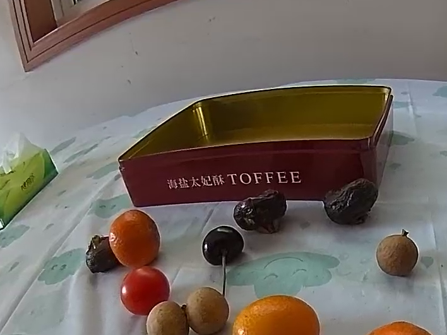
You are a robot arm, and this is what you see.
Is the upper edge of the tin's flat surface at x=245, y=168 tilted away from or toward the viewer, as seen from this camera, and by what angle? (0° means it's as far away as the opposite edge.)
toward the viewer by 24 deg
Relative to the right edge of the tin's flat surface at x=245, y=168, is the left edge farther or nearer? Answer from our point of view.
farther
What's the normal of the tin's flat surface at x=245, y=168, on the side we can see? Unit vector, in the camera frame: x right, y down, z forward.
[-0.43, 0.38, -0.82]
